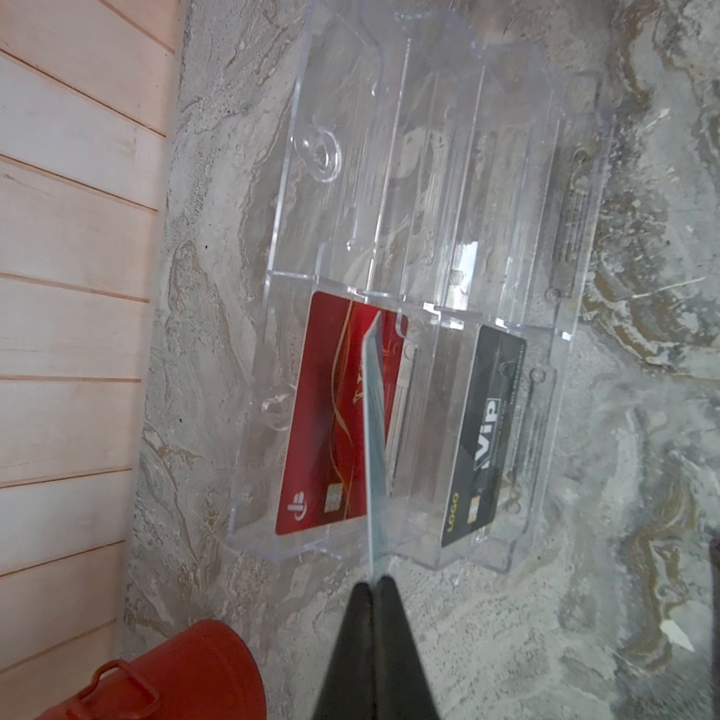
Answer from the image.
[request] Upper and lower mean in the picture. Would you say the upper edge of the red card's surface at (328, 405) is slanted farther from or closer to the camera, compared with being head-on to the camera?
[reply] Closer to the camera
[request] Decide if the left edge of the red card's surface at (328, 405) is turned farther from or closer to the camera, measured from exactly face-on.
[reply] Closer to the camera
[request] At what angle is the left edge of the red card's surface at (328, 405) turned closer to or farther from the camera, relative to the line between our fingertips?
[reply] Closer to the camera by 47 deg
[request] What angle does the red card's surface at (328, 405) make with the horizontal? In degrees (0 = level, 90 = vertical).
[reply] 77 deg
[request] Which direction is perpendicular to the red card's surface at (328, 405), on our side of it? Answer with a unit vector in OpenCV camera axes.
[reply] x=0.71, y=0.13, z=-0.69
